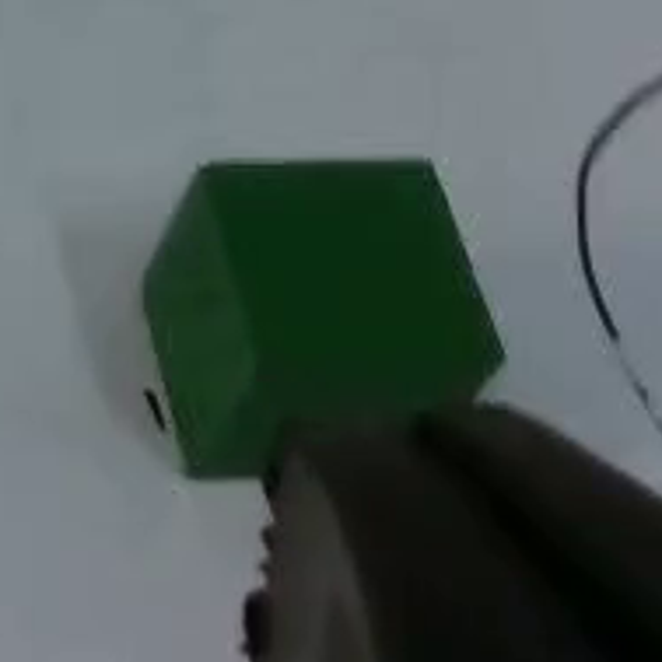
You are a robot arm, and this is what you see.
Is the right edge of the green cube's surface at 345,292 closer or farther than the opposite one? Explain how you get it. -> Normal (right, down, forward): (0.29, -0.45, -0.84)
Result: farther
